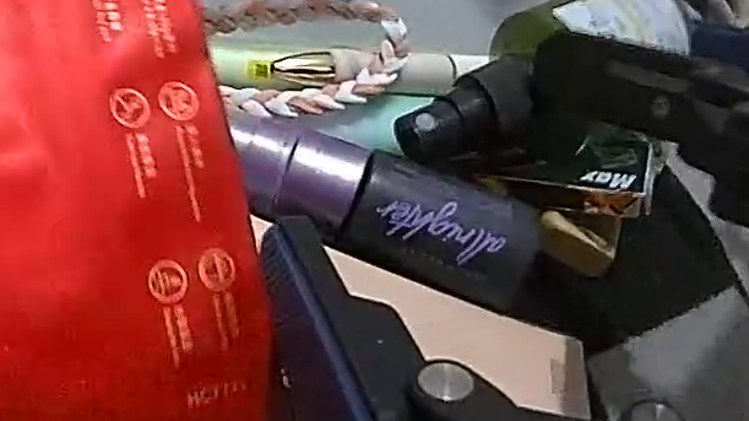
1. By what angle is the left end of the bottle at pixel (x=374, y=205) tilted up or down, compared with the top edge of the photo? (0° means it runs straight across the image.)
up by 25°
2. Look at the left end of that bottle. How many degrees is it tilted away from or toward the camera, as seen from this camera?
toward by 1°
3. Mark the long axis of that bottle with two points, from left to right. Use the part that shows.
(x=221, y=132) and (x=525, y=276)
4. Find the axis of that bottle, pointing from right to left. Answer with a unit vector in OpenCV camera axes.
(-0.90, -0.43, -0.02)
